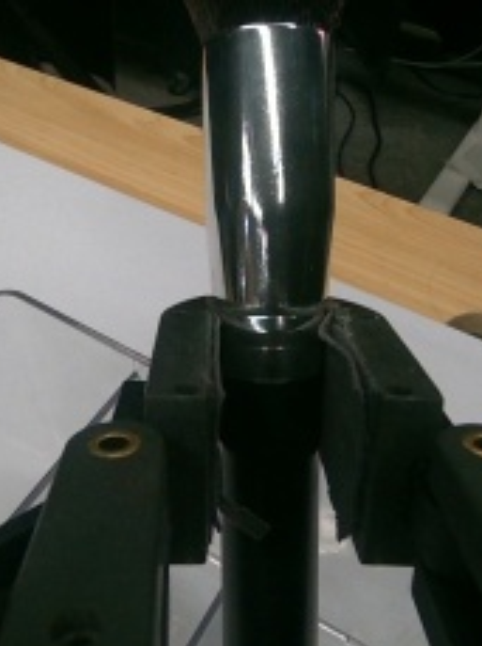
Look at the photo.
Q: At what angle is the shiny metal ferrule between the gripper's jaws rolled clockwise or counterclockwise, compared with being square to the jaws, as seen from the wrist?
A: counterclockwise by 2°
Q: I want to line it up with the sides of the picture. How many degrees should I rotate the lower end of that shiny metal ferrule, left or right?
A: turn it left by 1°
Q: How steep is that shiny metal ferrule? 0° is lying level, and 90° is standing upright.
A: 47°
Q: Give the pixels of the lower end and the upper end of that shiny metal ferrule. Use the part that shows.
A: x=272, y=331 and x=266, y=25
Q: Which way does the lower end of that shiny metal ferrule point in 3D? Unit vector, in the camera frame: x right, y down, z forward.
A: [0.03, 0.99, 0.14]
